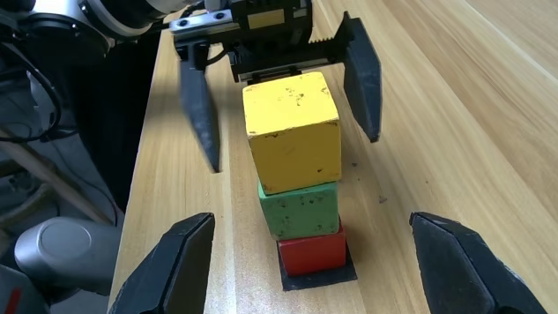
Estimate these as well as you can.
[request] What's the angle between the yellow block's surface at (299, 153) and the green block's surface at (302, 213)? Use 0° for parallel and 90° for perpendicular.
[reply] 2°
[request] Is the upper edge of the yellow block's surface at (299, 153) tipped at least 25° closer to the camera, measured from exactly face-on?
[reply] yes
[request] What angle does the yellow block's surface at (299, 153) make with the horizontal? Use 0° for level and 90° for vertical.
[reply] 89°
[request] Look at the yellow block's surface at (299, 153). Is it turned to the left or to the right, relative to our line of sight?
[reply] right
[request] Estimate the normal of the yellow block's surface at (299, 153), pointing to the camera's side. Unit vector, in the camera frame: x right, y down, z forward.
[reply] x=0.11, y=0.64, z=-0.76
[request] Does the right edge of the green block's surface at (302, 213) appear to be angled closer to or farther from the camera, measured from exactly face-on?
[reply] farther
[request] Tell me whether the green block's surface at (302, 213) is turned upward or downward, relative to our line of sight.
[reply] down
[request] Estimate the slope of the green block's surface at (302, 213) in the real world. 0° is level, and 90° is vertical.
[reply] 90°
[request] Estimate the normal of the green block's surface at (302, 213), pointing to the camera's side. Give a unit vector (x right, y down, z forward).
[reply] x=0.09, y=0.67, z=-0.74
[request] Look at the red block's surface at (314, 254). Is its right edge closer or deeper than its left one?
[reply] deeper
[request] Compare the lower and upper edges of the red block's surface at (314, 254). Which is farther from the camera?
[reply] the lower edge
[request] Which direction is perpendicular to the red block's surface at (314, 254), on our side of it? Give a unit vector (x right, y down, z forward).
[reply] x=0.17, y=0.61, z=-0.77
